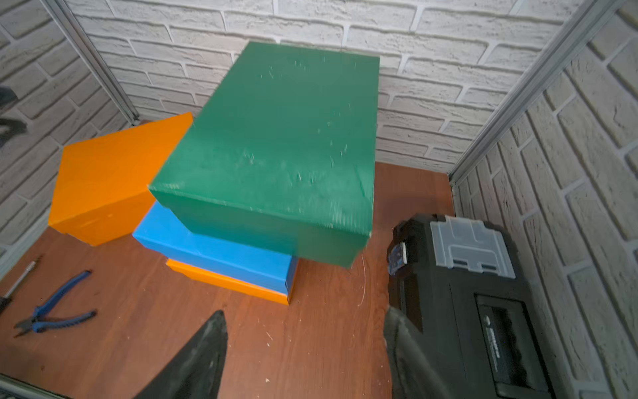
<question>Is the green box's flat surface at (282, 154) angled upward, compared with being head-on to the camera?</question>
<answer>Yes</answer>
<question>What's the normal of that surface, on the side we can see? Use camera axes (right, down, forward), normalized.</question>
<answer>x=0.06, y=-0.55, z=-0.83</answer>
